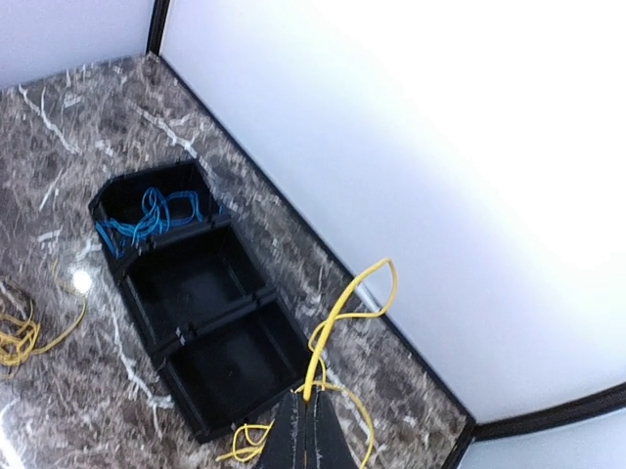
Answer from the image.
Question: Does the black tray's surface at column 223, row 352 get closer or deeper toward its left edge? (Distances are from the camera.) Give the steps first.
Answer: Normal (right, down, forward): (0.42, -0.52, -0.75)
Result: Closer

